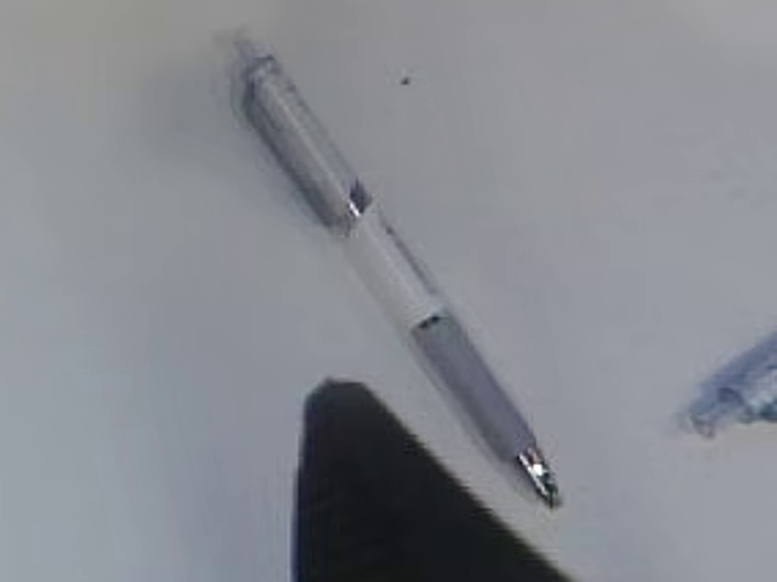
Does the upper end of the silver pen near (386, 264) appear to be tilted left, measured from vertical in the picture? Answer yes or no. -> yes
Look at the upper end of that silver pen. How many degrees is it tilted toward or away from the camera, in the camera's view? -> away by 1°
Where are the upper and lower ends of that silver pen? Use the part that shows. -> (232, 44) and (557, 506)
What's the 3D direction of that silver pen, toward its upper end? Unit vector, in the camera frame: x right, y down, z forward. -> x=-0.56, y=-0.83, z=0.00
